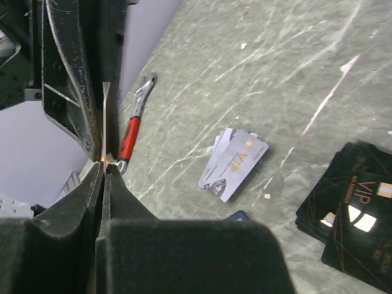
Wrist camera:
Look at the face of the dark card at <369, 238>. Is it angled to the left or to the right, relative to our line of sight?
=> To the left
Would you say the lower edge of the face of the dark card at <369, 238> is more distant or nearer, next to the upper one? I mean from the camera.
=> Nearer
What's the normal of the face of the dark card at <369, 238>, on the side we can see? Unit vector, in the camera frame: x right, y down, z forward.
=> (-0.62, -0.36, -0.70)
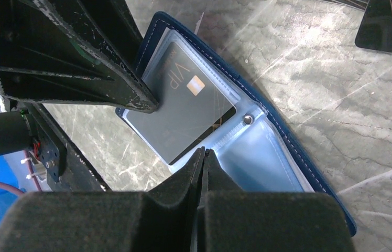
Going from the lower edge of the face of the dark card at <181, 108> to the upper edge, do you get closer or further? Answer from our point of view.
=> Closer
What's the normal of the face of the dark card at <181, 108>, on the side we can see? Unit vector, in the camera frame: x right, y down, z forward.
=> (-0.51, 0.36, -0.78)
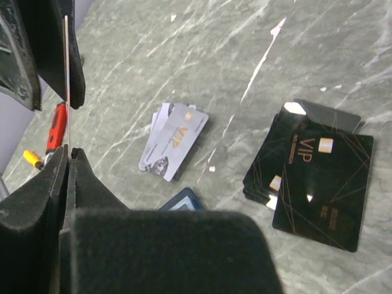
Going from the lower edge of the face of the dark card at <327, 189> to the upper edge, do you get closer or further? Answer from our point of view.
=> Further
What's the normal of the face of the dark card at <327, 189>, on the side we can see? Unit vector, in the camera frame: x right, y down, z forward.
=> (-0.48, -0.30, -0.82)
